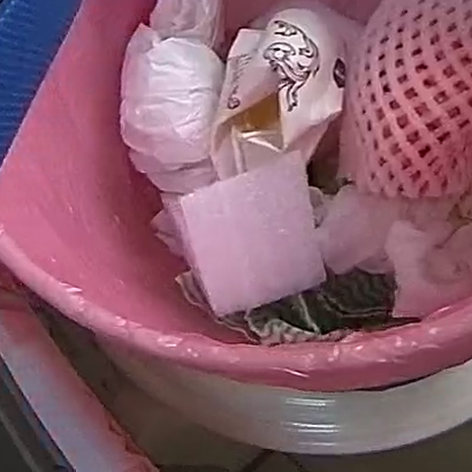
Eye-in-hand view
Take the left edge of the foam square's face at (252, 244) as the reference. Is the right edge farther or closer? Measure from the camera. Farther.
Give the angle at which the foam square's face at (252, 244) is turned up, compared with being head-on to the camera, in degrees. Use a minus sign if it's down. -29
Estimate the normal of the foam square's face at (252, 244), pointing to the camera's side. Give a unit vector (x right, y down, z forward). (0.27, 0.45, -0.85)
